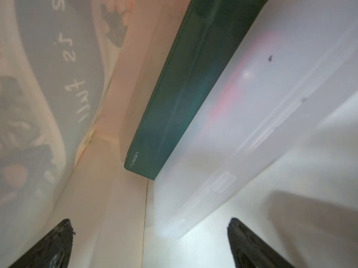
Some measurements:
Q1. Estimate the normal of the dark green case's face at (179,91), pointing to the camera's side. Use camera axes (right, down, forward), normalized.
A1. (0.08, 0.52, -0.85)

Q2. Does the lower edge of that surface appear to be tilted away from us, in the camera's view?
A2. Yes.

